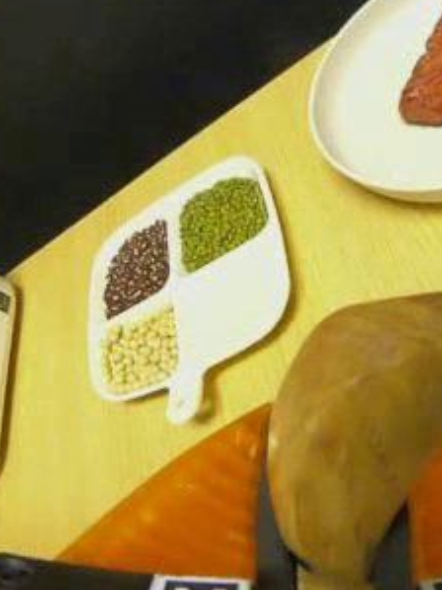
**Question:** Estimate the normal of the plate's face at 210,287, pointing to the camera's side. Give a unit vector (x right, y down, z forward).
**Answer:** x=-0.65, y=-0.40, z=-0.65

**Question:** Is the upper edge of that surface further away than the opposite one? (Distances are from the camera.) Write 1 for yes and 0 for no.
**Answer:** 1

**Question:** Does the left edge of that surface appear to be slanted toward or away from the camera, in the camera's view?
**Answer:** Away from the camera

